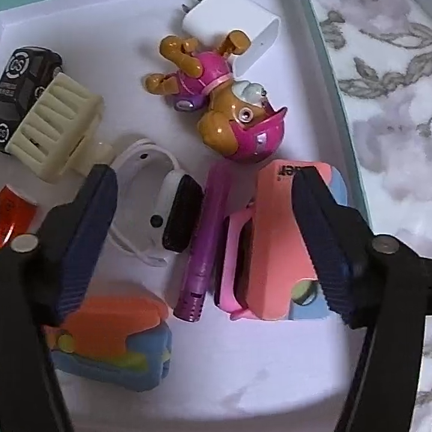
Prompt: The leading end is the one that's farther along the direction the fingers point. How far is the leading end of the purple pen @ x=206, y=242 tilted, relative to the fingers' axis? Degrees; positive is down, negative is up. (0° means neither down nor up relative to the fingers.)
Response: -47

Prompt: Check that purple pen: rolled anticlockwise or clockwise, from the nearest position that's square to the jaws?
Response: clockwise

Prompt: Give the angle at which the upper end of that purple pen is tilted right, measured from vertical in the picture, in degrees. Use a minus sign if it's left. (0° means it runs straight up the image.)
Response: 14

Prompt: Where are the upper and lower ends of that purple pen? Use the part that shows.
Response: x=225, y=161 and x=186, y=321

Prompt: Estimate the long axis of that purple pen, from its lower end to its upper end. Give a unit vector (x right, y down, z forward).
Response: [0.22, -0.97, 0.11]

